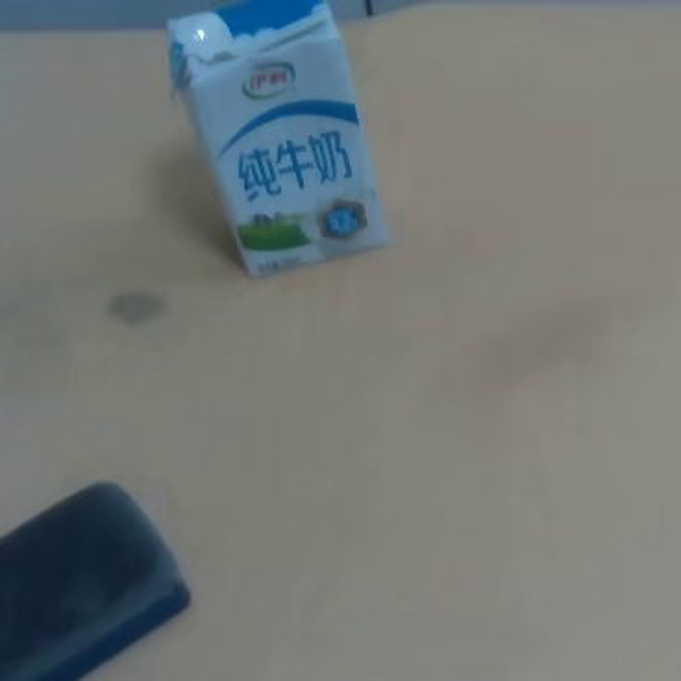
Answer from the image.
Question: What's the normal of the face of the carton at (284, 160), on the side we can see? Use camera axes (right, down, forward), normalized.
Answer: [0.17, 0.65, -0.74]

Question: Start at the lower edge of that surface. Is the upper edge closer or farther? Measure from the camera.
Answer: closer

